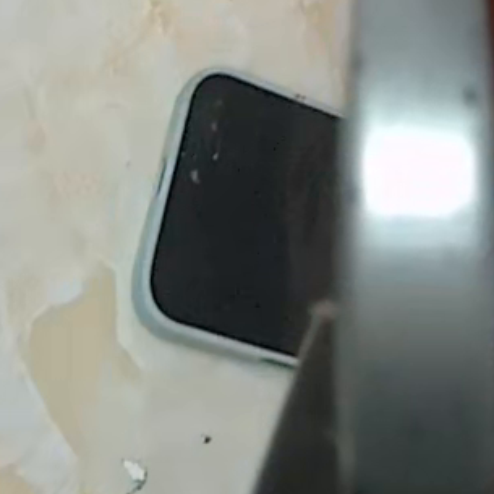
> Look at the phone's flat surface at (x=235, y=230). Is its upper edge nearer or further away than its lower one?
further away
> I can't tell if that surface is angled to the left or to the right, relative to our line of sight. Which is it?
right
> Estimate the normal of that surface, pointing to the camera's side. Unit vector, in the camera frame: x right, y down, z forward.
x=0.43, y=-0.19, z=-0.88
